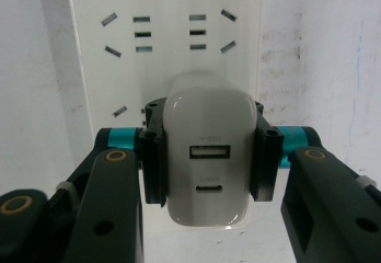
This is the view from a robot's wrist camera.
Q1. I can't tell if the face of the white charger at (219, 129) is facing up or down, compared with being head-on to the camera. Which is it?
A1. down

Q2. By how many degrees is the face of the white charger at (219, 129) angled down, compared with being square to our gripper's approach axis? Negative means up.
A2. 3

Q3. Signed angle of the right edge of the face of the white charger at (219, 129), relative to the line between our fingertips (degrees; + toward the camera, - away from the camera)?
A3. 0

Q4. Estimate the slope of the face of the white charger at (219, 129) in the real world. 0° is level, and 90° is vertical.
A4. 4 deg

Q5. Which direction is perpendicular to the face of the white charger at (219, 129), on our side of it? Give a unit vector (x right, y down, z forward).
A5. (0.04, 0.35, -0.94)

